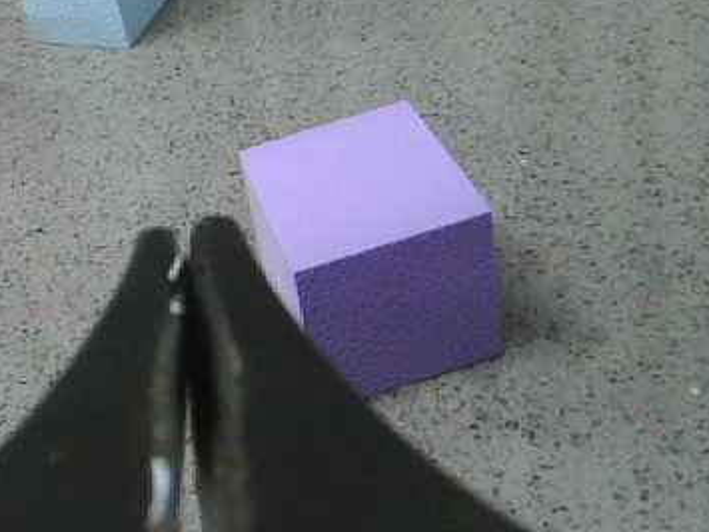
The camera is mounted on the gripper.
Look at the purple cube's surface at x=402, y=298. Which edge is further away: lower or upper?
lower
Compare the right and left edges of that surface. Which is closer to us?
left
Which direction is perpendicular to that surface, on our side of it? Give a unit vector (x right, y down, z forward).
x=0.35, y=0.63, z=-0.69
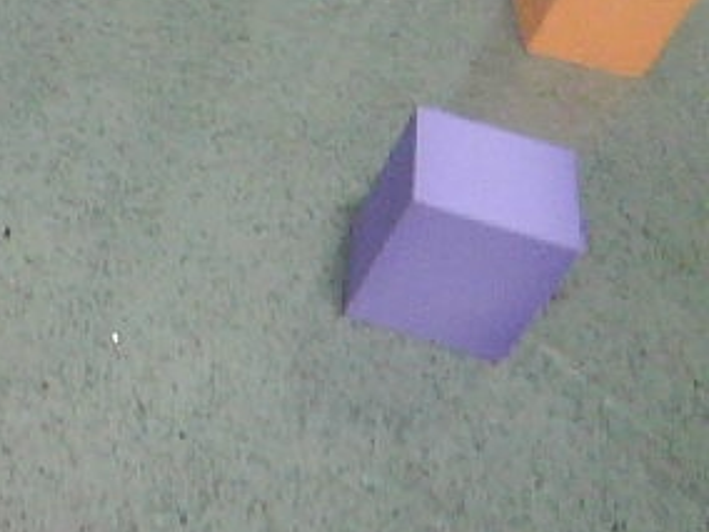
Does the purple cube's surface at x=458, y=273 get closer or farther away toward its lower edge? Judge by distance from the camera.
farther away
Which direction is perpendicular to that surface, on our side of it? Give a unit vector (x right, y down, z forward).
x=-0.04, y=0.65, z=-0.76
